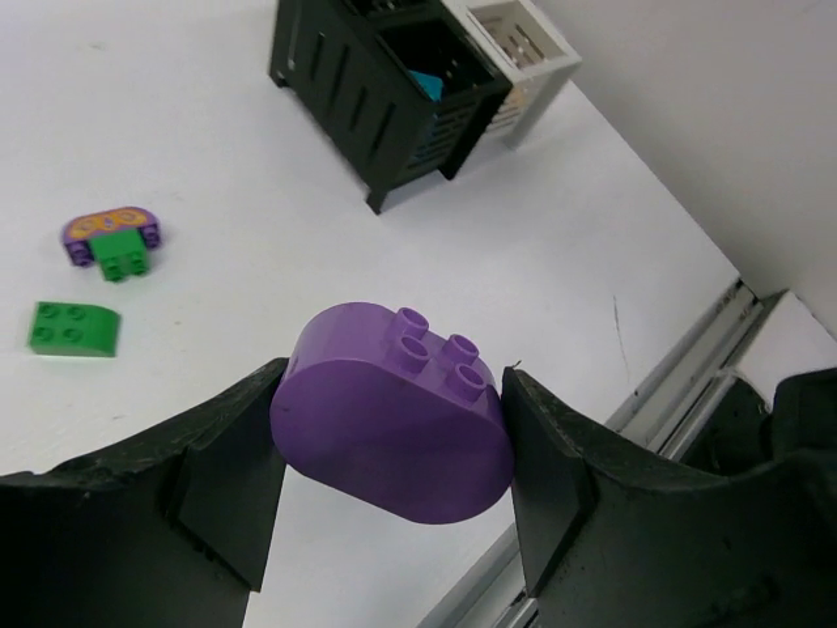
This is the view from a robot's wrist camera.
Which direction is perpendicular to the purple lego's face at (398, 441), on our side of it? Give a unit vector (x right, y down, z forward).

x=0.00, y=0.37, z=-0.93

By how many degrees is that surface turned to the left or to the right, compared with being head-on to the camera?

3 degrees left

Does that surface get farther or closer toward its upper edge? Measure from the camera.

Closer

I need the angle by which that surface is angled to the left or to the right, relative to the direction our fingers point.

0 degrees

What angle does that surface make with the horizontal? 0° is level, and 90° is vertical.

51 degrees

